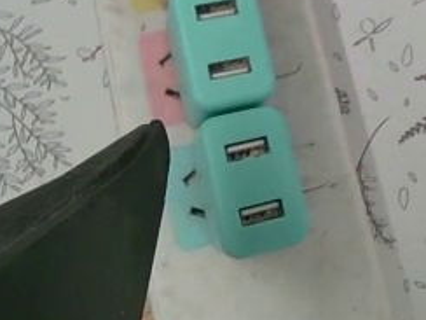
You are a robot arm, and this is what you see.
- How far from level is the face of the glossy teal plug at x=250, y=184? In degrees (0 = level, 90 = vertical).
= 3 degrees
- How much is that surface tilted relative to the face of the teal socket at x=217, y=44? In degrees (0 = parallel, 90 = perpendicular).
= 2 degrees
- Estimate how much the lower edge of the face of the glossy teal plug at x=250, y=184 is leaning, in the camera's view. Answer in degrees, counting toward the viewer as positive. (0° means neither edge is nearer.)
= 2
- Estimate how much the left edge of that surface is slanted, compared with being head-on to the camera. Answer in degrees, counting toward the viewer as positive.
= 4
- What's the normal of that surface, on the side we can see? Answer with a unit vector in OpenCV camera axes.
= x=0.02, y=-0.07, z=-1.00
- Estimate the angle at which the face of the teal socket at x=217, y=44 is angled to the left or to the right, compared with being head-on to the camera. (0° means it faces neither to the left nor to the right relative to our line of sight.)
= 3 degrees right
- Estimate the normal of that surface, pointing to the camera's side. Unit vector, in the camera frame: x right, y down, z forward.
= x=0.05, y=-0.06, z=-1.00
